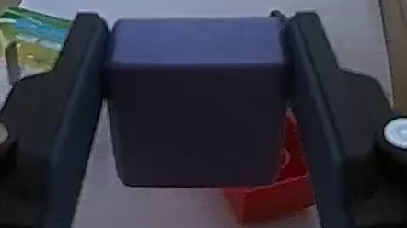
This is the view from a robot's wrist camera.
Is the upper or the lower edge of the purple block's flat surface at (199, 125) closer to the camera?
Upper
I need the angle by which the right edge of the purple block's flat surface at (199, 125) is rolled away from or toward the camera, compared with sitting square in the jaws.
Toward by 3°
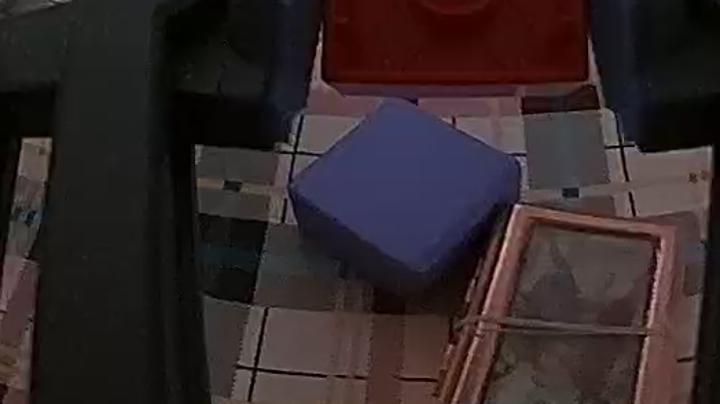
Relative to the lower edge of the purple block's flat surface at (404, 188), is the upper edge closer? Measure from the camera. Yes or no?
No
